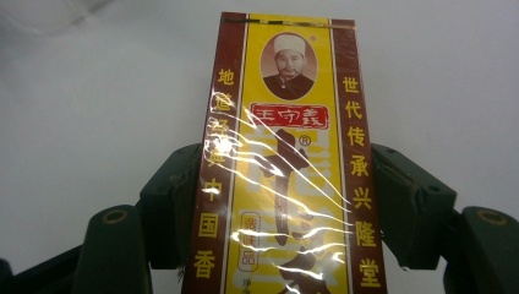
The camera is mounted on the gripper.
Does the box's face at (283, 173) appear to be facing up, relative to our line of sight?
Yes.
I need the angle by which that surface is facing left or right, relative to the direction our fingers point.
0°.
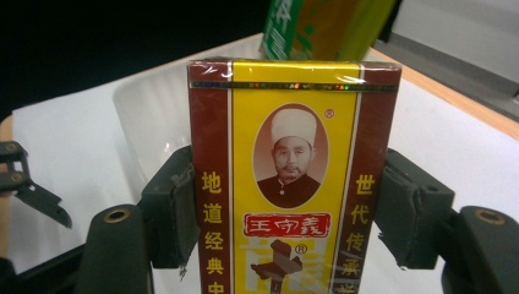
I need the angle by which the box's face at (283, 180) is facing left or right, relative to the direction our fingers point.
0°.
